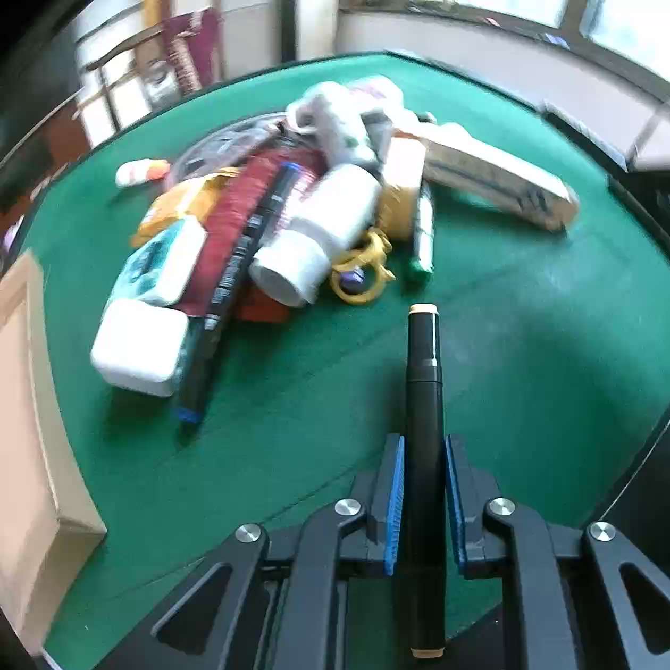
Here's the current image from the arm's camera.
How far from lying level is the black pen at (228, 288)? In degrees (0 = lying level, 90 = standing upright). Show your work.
Ends: lower (186, 422); upper (293, 163)
Axis, upper to lower (right, down, forward): x=-0.27, y=0.93, z=-0.26
Up: x=-0.11, y=-0.51, z=-0.85
Result: 13 degrees
